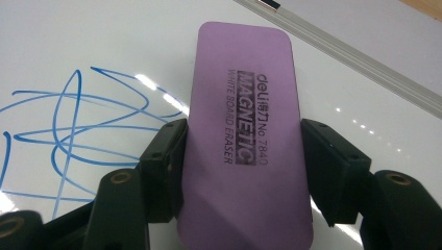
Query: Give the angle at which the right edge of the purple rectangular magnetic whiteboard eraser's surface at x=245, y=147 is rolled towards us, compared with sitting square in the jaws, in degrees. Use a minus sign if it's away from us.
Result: -3
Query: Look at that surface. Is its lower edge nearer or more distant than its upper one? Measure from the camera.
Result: nearer
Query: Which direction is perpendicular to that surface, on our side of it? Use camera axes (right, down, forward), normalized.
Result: [0.06, -0.30, -0.95]
